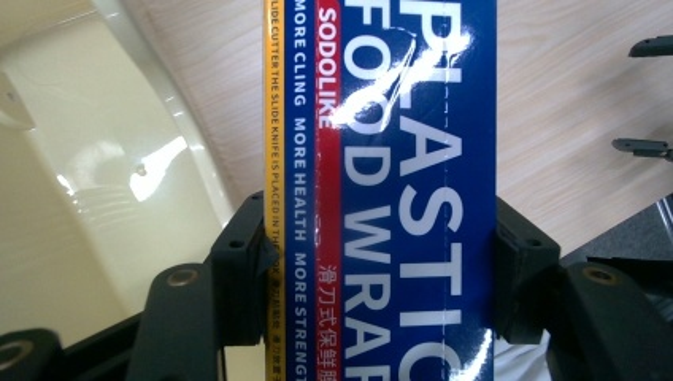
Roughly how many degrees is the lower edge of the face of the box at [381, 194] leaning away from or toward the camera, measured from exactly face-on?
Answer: Away from the camera by 1 degree
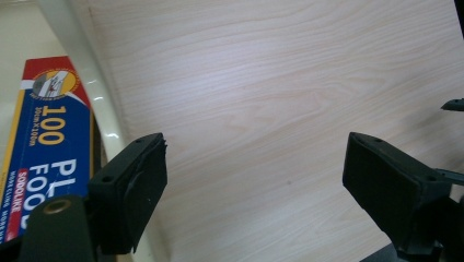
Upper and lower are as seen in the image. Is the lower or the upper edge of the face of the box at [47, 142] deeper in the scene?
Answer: The upper edge
